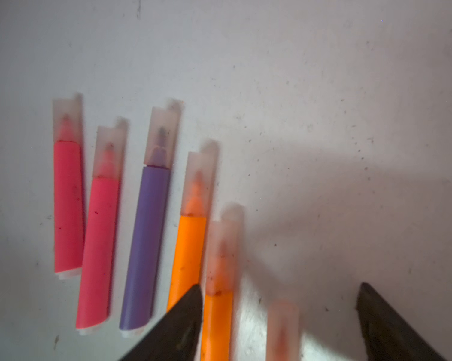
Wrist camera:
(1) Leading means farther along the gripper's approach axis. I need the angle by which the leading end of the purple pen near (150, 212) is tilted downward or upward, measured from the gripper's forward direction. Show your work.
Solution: Ends: upper (166, 109); lower (130, 336)
Axis, lower to upper (right, down, forward): x=0.14, y=-0.99, z=0.05
Fingers: x=0.21, y=-0.45, z=0.87
Result: 58 degrees up
